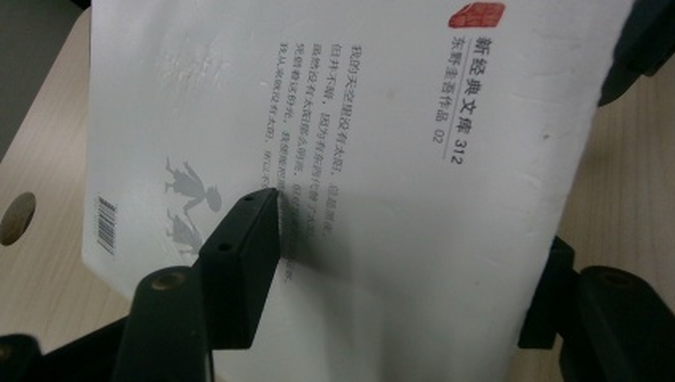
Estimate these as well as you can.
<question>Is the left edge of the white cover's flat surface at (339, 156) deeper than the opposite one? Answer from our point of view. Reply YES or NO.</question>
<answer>YES</answer>
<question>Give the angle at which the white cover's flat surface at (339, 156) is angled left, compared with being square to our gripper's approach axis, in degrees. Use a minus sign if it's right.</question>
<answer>33</answer>
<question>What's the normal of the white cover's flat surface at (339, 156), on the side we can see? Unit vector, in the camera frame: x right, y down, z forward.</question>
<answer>[-0.52, 0.03, -0.85]</answer>
